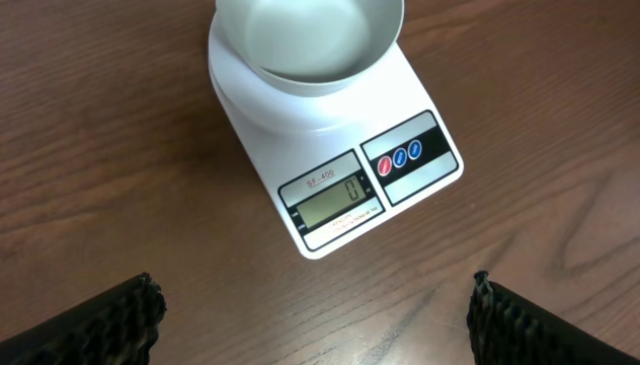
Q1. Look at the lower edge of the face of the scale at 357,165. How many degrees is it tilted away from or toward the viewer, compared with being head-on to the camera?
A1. 8° toward

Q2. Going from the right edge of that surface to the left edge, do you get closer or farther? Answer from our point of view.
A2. Closer

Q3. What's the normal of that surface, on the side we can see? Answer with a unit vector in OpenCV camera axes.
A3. x=0.14, y=-0.08, z=-0.99

